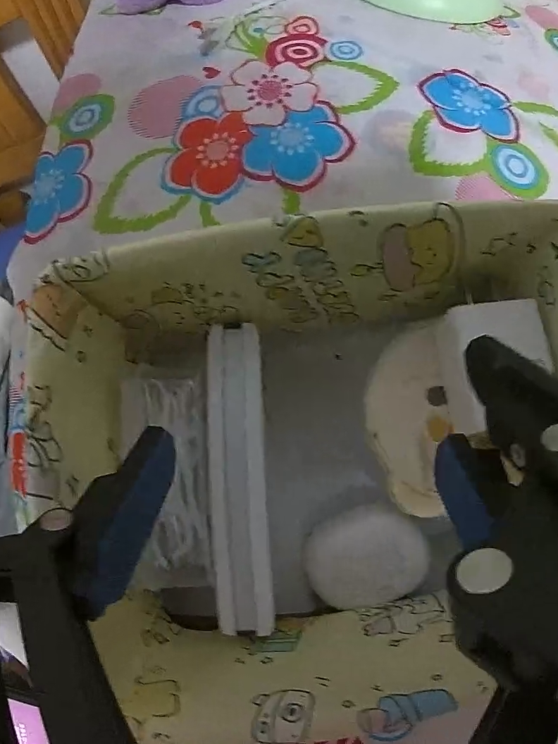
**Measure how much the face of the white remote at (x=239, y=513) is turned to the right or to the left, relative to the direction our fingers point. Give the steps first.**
Normal (right, down, forward): (-0.03, -0.22, -0.97)
Fingers: (0.04, -0.38, 0.93)
Result: 0°.

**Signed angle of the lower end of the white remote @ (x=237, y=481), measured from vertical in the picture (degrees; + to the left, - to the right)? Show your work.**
Ends: lower (x=249, y=636); upper (x=231, y=324)
Result: -3

